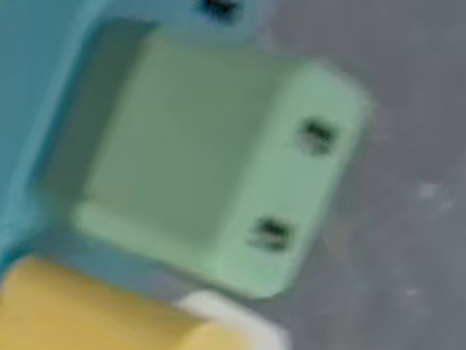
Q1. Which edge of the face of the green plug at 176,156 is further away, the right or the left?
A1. left

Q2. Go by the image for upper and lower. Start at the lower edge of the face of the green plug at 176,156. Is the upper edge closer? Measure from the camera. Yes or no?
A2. no

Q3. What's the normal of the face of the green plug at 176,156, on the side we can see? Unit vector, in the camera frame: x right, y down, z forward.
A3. (-0.44, -0.26, -0.86)

